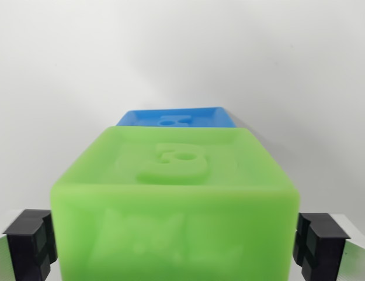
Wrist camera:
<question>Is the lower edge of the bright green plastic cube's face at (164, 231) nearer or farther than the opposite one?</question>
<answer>Farther</answer>
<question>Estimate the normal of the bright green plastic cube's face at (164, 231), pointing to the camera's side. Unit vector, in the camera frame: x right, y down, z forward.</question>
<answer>x=0.04, y=0.29, z=-0.96</answer>
